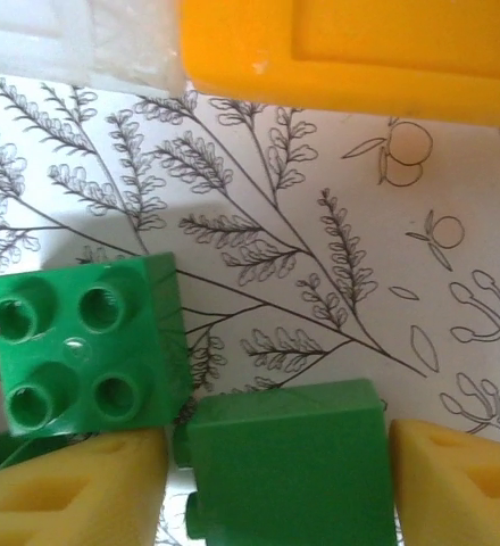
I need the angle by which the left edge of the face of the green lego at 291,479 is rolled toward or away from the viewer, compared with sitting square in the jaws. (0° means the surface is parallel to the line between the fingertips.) 3 degrees away
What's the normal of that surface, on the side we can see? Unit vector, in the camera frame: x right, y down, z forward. x=-0.10, y=0.05, z=-0.99
